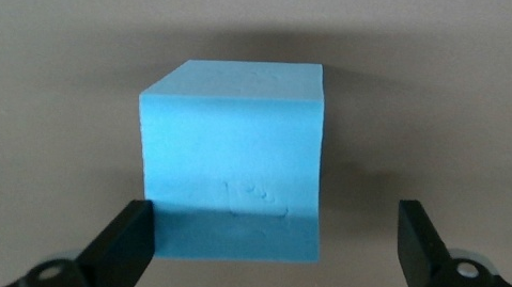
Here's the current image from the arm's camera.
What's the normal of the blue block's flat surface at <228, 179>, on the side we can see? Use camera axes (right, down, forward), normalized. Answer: x=-0.10, y=0.38, z=-0.92
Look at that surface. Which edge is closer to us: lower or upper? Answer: upper
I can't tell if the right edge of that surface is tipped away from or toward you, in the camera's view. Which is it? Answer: toward
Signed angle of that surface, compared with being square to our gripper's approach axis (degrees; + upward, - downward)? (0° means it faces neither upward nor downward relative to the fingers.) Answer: -5
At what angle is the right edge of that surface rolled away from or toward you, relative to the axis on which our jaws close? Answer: 0°
